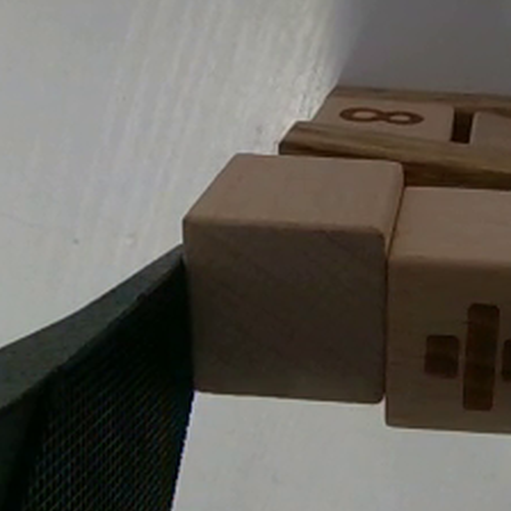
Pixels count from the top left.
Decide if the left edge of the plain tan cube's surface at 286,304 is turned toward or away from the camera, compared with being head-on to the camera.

Away

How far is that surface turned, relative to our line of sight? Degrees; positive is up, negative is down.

-27

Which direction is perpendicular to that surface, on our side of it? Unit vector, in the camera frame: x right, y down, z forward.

(-0.24, 0.40, -0.89)

